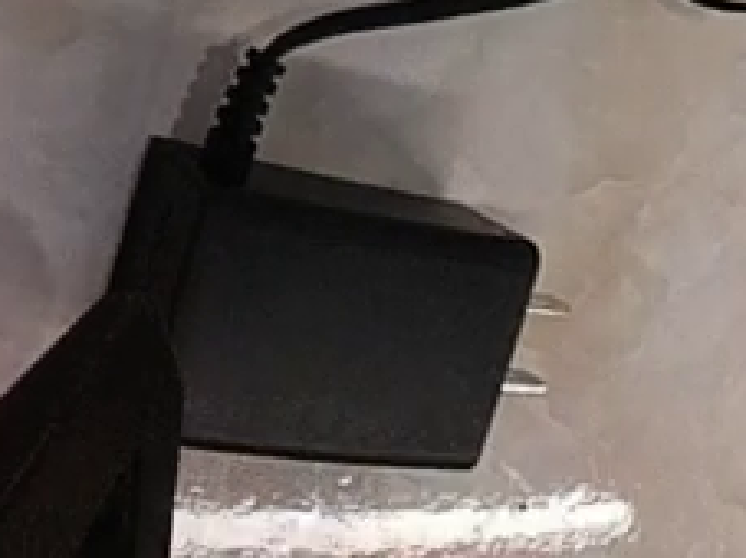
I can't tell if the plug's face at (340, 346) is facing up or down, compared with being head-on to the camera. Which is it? Down
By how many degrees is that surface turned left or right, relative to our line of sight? Right by 26°
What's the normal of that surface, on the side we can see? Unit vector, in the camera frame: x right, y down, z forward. (0.43, 0.30, -0.85)
